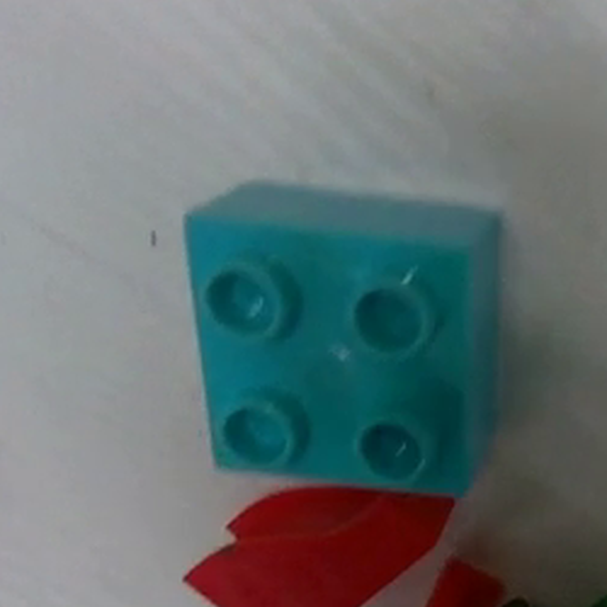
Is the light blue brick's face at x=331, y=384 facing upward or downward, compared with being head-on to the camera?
Down
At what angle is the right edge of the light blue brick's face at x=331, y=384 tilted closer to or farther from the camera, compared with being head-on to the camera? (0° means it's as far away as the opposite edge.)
20° closer
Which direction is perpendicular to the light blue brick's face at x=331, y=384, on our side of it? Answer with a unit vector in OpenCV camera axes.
(-0.34, 0.27, -0.90)
